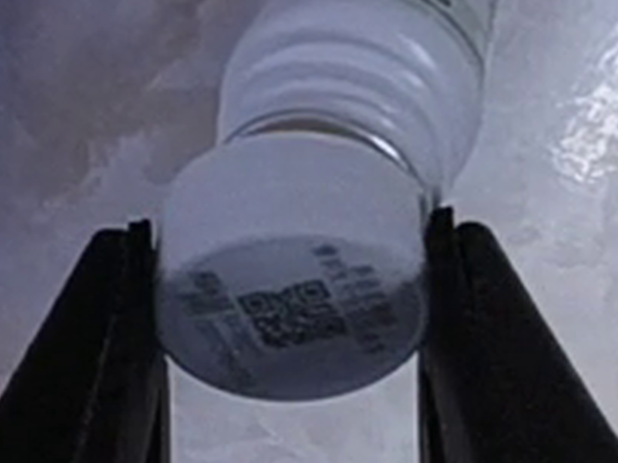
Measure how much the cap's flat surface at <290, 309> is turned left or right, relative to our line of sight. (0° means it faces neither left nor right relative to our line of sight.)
left by 5°
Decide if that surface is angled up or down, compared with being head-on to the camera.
down
